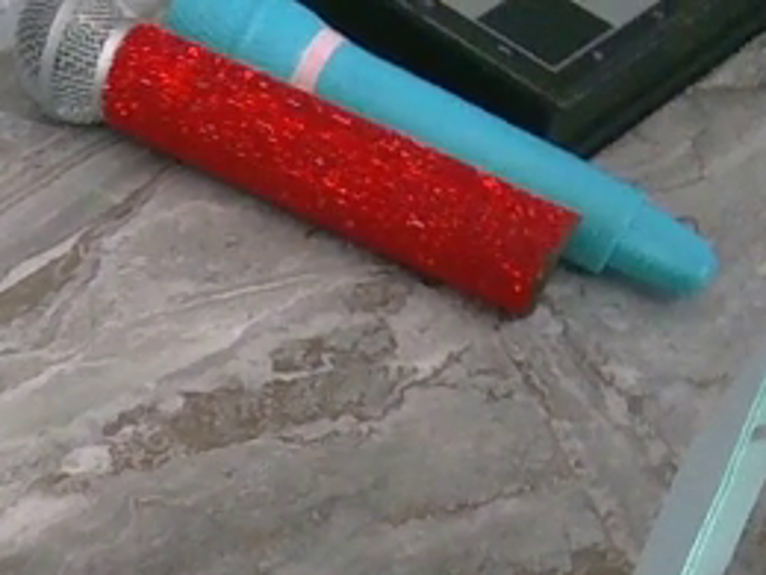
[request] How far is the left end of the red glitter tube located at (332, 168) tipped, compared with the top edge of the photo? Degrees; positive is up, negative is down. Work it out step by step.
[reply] Ends: left (110, 63); right (550, 273)
Result: 25
